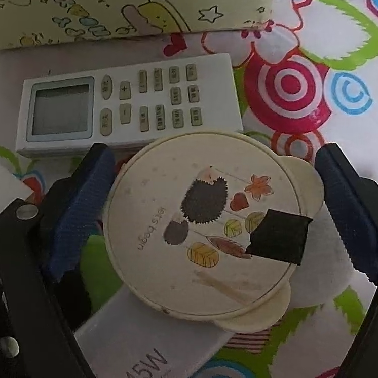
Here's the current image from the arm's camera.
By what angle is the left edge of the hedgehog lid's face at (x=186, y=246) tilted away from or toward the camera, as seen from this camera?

away from the camera by 7°

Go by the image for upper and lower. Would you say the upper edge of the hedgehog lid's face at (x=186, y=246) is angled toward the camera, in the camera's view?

no

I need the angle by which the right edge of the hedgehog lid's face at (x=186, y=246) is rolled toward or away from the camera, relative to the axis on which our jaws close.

toward the camera by 3°

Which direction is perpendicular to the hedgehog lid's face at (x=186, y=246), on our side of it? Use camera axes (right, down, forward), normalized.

[-0.11, -0.42, -0.90]

